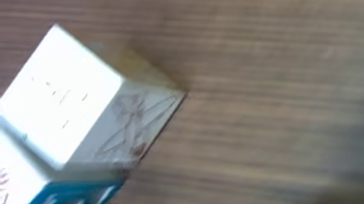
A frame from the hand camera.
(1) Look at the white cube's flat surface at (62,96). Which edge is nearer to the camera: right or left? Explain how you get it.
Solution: Normal (right, down, forward): (-0.55, -0.12, -0.82)
Result: right
